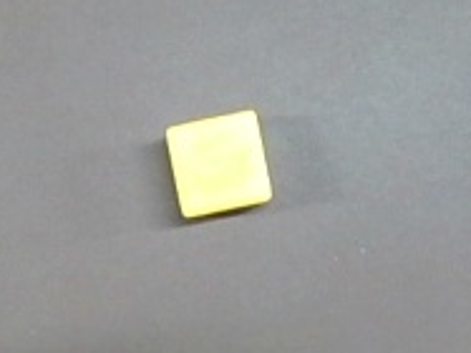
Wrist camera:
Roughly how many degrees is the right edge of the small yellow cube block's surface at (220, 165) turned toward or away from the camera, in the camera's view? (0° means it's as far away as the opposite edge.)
Toward by 2 degrees
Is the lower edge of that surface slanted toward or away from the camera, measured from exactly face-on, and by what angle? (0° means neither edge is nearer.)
Toward by 5 degrees
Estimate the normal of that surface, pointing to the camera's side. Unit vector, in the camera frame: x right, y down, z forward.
[-0.01, -0.07, -1.00]
